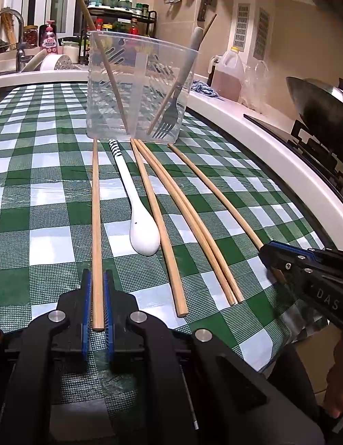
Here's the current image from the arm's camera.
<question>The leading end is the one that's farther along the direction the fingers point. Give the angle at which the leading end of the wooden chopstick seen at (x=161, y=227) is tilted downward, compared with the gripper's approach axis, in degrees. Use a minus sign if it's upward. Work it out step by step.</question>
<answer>Ends: upper (x=130, y=139); lower (x=183, y=317)
Axis, lower to upper (right, down, forward): [-0.26, -0.72, 0.64]
Fingers: [-0.34, -0.26, 0.90]
Result: -31</answer>
